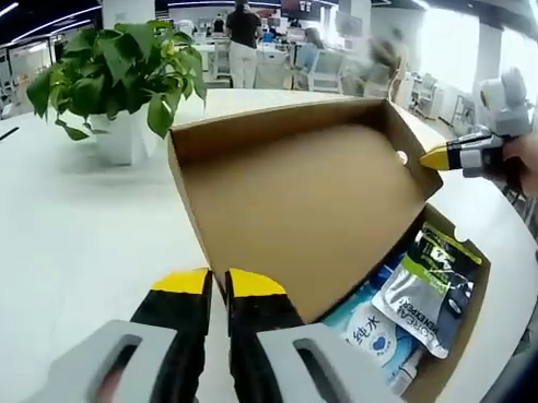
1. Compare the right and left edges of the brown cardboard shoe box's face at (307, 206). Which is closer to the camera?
left
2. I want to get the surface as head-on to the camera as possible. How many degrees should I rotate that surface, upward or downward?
turn it down by 27 deg
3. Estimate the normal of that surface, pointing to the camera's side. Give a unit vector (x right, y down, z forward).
x=0.30, y=-0.43, z=-0.85
